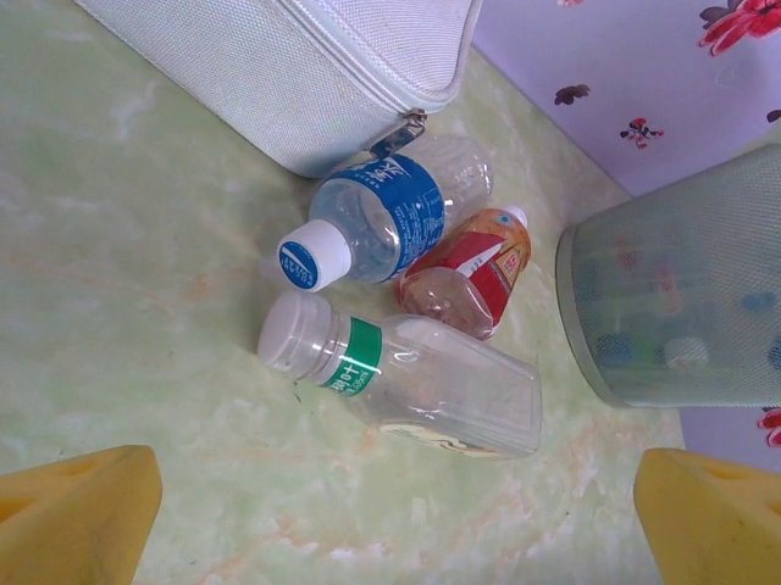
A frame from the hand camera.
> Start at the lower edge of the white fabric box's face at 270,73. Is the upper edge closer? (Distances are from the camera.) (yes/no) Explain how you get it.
Normal (right, down, forward): [-0.22, 0.82, -0.52]
Result: Yes
